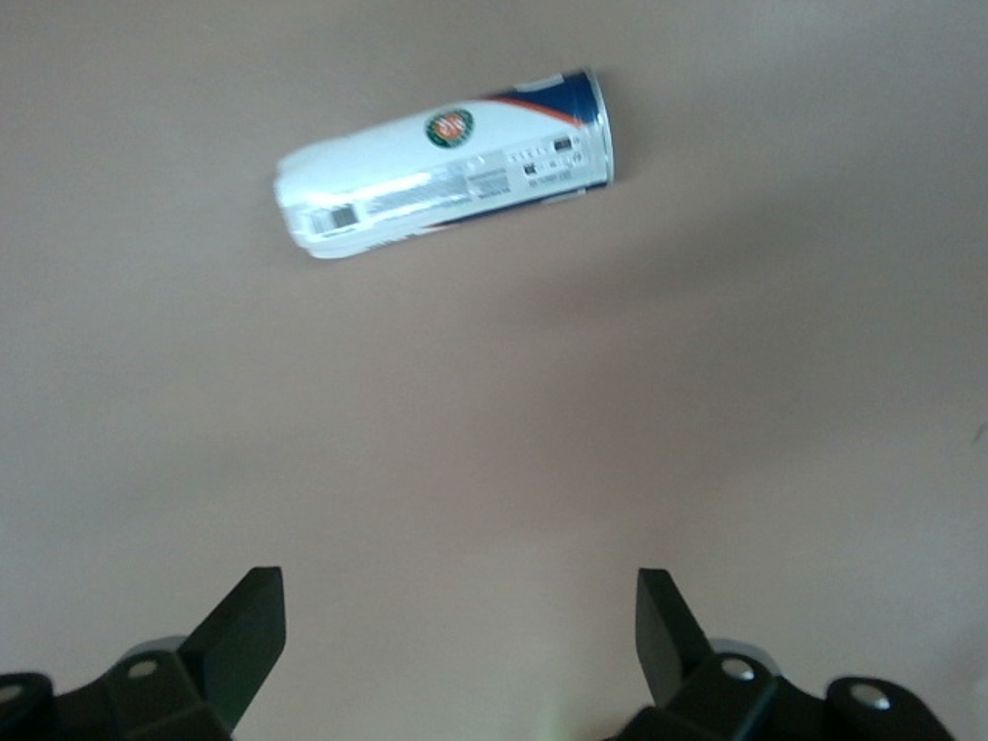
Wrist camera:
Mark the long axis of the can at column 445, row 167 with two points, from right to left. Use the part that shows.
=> column 609, row 116 and column 282, row 218
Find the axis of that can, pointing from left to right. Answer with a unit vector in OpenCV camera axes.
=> (0.96, -0.26, -0.11)
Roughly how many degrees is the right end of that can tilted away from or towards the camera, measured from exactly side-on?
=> 6° towards the camera
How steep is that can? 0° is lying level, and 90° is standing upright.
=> 1°
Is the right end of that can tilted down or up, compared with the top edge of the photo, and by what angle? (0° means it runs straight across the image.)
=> 17° up
